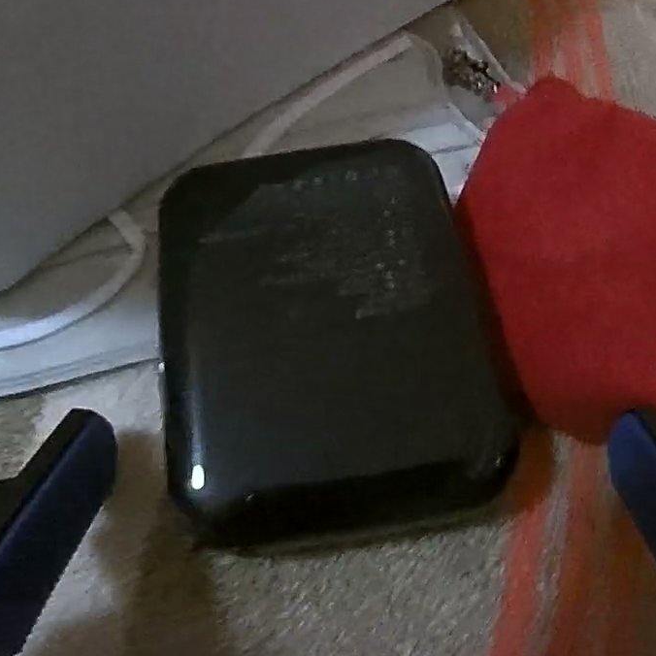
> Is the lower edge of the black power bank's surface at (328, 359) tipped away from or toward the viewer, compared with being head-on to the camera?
toward the viewer
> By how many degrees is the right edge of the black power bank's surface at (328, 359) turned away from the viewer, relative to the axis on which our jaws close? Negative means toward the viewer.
1
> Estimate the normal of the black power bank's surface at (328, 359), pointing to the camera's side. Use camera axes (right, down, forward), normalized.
(-0.01, -0.39, -0.92)
